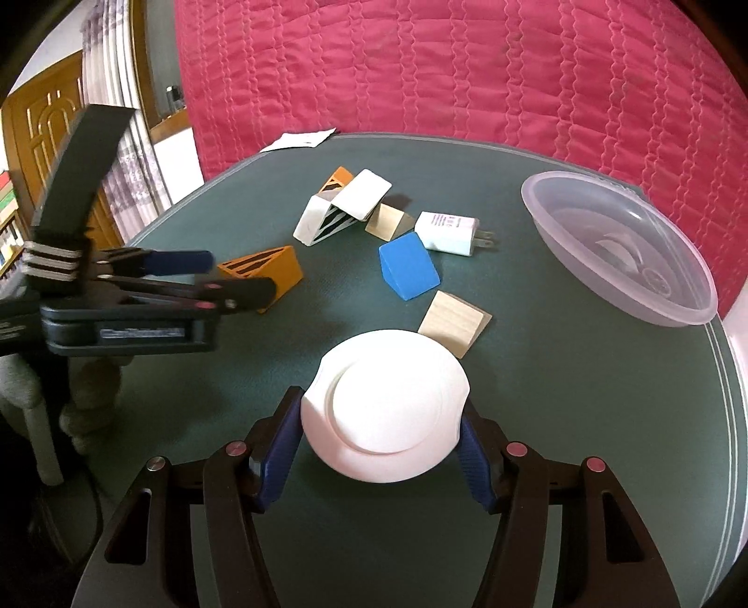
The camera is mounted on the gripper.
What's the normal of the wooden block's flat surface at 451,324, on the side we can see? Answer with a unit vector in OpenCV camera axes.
(-0.54, -0.06, -0.84)
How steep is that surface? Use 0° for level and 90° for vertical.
46°
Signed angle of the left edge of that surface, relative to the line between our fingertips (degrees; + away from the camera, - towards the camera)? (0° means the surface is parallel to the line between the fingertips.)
33
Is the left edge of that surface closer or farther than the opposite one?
farther
